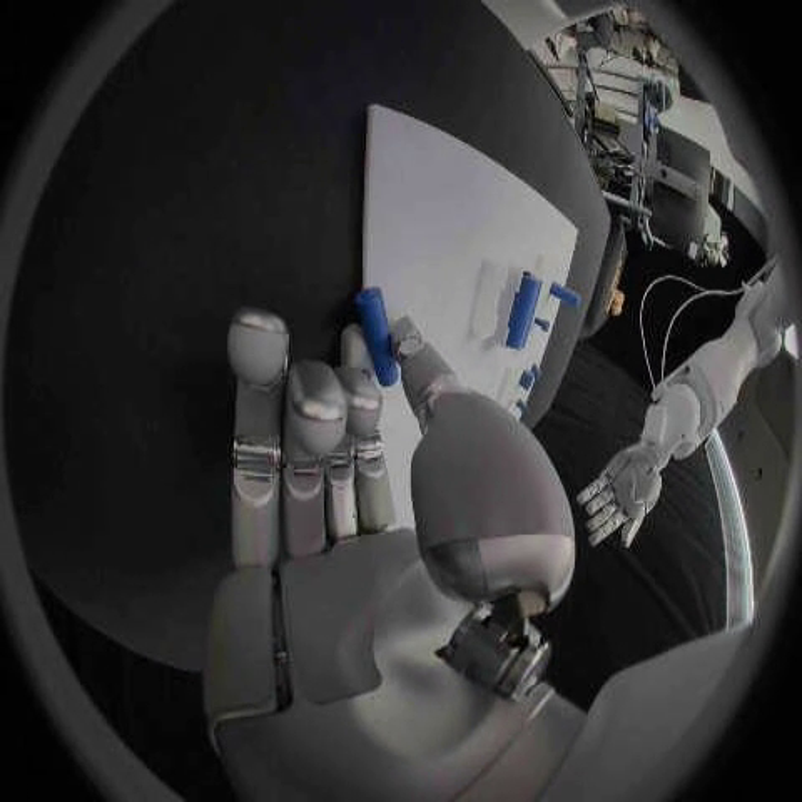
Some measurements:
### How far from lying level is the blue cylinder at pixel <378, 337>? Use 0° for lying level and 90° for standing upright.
4 degrees

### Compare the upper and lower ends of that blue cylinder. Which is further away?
Lower

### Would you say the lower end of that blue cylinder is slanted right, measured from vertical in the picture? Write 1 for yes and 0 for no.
1

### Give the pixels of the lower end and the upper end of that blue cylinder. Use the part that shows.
<390, 385> and <365, 288>

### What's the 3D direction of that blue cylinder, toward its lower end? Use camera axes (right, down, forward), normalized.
x=0.20, y=0.70, z=0.68

